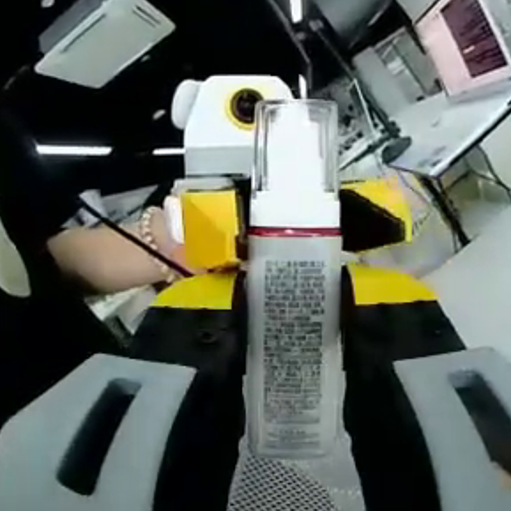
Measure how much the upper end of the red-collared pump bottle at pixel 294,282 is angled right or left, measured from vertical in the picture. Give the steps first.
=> Ends: upper 294,101; lower 293,458
Result: 0 degrees
